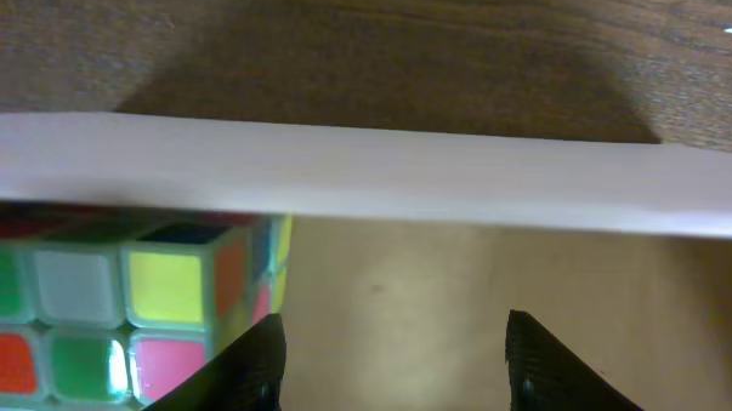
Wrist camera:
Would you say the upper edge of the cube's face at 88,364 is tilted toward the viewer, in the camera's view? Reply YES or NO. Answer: YES
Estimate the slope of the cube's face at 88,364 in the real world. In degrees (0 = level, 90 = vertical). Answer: 1°
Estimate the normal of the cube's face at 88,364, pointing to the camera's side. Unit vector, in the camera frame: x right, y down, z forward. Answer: (-0.05, 0.25, -0.97)
